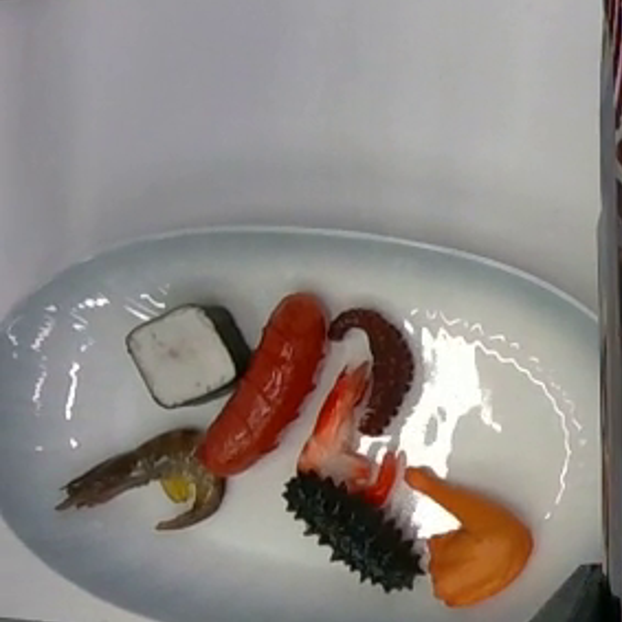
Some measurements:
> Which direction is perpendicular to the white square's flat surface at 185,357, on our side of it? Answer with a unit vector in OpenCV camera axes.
[-0.38, -0.03, -0.92]
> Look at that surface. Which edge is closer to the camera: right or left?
Right.
